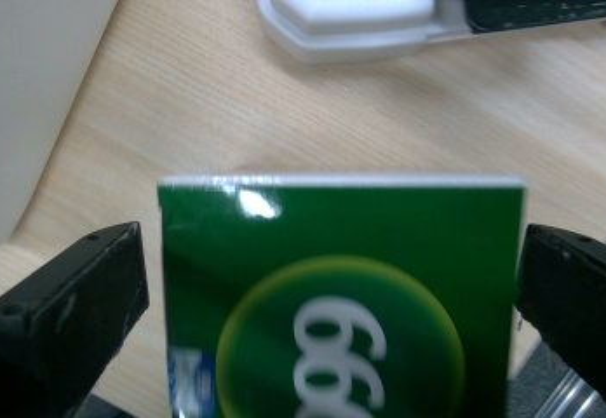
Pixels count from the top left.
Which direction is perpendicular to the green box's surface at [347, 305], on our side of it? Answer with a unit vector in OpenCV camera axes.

[-0.03, 0.14, -0.99]

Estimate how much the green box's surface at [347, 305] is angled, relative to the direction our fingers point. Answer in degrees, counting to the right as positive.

-3

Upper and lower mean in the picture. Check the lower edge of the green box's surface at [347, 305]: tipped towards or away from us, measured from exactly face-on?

Away

